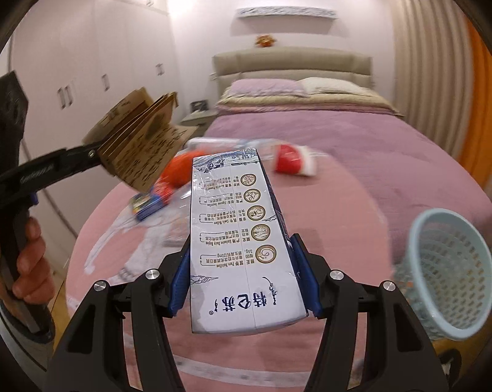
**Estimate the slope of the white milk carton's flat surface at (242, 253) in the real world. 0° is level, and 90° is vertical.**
7 degrees

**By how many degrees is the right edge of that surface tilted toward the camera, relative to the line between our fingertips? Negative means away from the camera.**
4

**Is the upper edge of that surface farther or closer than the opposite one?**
Farther

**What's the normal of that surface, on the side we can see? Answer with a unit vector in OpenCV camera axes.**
x=-0.07, y=-0.68, z=-0.73

